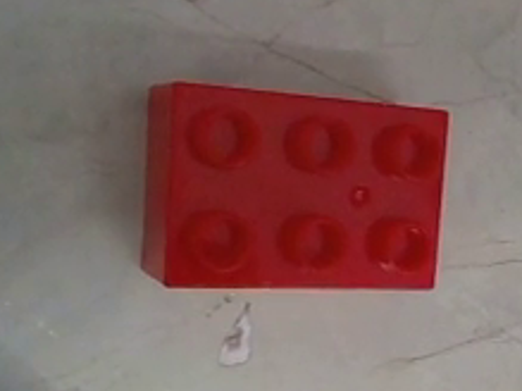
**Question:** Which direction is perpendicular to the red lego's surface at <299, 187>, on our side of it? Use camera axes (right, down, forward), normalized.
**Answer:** [0.29, 0.06, -0.95]

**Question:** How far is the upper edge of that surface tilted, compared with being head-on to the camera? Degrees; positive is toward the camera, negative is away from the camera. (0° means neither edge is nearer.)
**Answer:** 3

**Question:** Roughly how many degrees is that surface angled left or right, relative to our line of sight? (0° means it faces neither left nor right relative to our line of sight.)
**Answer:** right by 19°

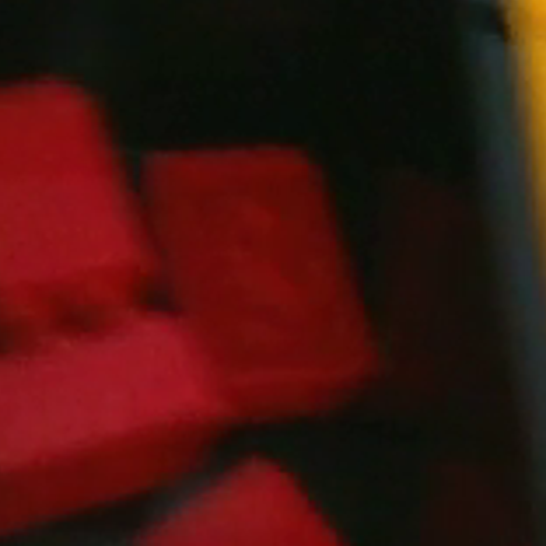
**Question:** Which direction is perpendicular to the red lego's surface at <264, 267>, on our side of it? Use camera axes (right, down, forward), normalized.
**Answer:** [0.21, -0.48, -0.85]

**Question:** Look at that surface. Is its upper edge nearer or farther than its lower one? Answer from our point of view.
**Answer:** farther

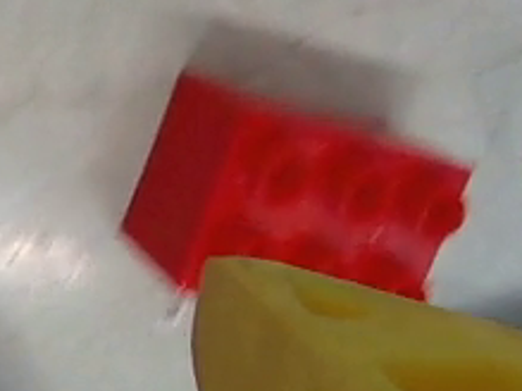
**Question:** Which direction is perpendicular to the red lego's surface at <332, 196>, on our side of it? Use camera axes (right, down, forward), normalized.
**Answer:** [0.55, 0.41, -0.73]

